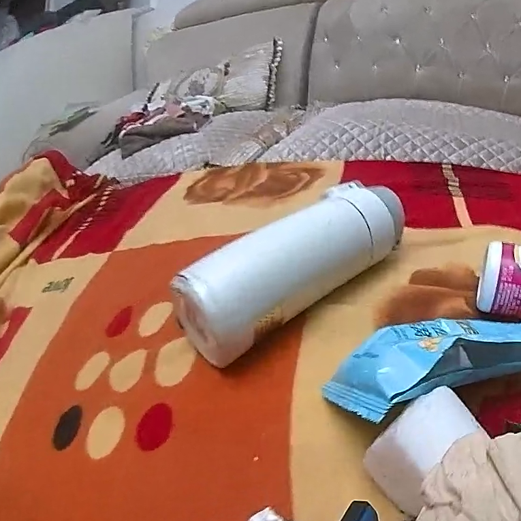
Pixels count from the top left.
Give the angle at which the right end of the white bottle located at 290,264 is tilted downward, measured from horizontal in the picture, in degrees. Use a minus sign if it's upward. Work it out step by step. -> Ends: right 401,205; left 185,335
Result: -31
